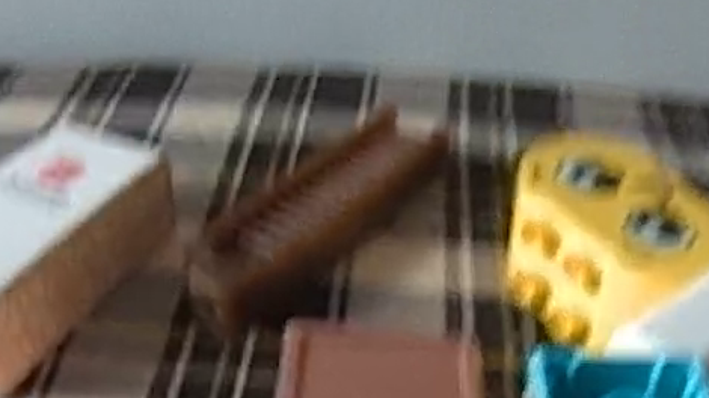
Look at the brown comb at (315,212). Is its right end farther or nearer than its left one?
Farther.
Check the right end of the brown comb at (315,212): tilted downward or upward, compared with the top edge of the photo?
Up.
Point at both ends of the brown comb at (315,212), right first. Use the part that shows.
(437,123) and (194,304)
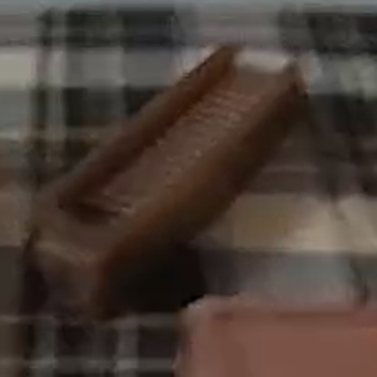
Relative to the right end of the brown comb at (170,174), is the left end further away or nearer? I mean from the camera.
Nearer.
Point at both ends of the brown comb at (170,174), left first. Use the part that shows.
(51,289) and (287,59)
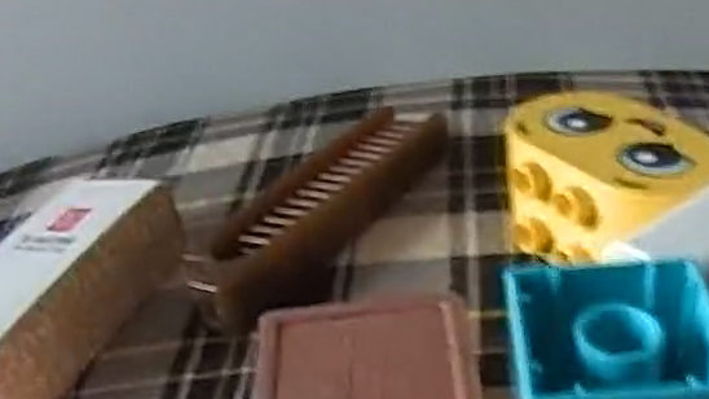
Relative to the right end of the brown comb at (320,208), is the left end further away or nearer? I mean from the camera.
Nearer.
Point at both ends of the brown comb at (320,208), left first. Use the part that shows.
(208,313) and (438,109)
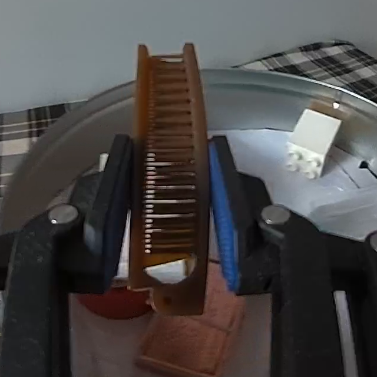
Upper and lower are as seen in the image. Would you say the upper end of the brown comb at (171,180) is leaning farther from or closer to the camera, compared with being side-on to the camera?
Farther.
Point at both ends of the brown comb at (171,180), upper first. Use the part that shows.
(169,44) and (173,315)
